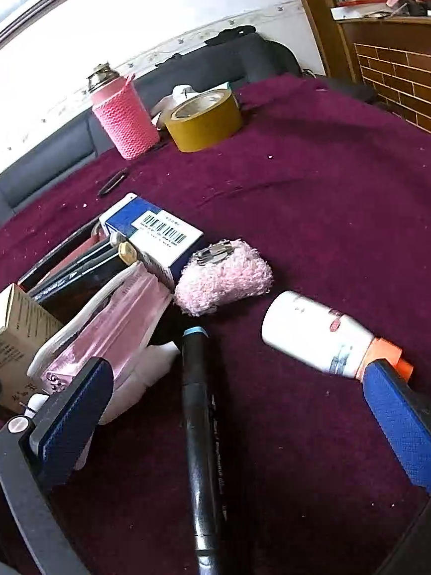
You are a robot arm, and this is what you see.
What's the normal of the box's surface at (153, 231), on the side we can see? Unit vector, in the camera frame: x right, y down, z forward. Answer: [-0.07, -0.55, -0.83]
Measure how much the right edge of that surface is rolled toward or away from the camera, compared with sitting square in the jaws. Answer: 1° toward
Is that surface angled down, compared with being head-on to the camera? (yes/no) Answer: No
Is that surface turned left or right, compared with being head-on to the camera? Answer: Left
